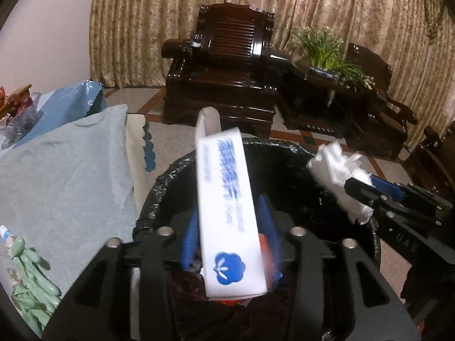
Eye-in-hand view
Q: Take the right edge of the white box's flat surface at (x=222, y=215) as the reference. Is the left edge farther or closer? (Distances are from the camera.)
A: farther
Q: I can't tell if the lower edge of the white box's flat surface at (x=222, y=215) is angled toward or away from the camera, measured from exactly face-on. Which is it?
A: toward
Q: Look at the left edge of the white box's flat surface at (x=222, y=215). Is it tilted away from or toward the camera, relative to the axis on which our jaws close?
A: away
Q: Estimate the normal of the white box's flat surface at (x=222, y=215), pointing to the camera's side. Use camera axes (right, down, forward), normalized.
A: x=-0.31, y=-0.43, z=-0.85
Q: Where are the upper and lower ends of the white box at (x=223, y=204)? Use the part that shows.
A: (x=213, y=107) and (x=236, y=299)
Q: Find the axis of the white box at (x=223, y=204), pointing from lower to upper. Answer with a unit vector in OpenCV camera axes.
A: x=-0.11, y=-0.86, z=0.50
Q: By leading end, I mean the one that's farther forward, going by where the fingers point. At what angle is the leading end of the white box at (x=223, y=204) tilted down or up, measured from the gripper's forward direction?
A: up by 40°
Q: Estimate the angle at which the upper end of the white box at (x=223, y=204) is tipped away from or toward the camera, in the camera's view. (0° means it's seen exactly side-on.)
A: away by 27°
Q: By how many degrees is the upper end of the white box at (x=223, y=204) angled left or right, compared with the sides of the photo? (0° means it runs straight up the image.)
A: left by 7°
